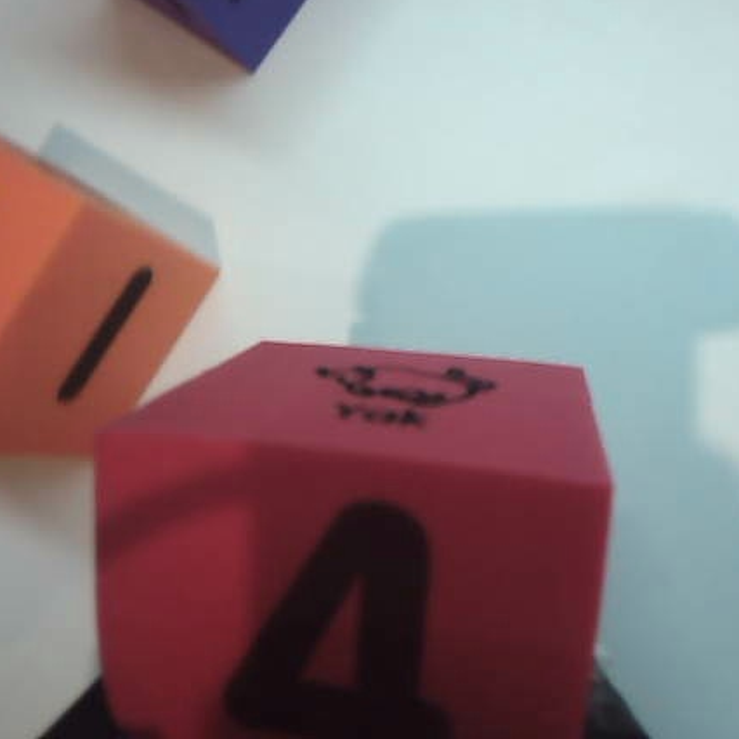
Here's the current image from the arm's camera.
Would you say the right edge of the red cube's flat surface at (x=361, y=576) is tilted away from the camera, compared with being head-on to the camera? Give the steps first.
Normal (right, down, forward): x=-0.19, y=0.16, z=-0.97
Result: no
